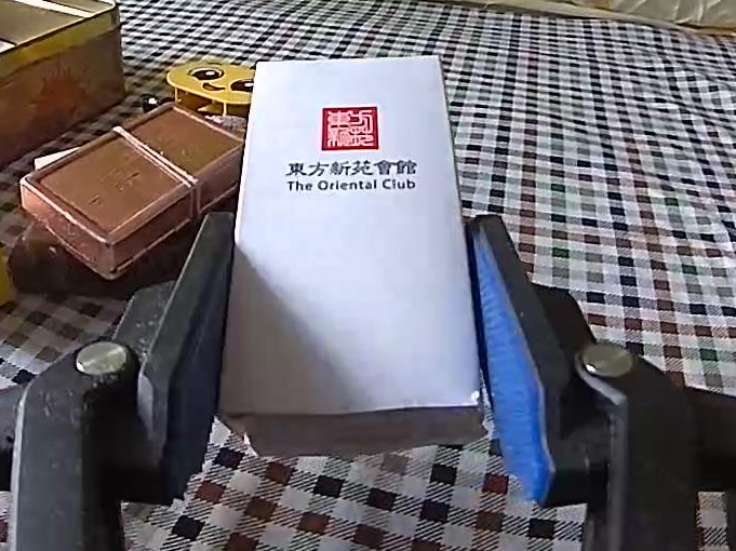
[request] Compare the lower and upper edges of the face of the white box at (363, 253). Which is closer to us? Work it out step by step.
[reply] Normal (right, down, forward): (-0.04, -0.47, -0.88)
Result: the lower edge
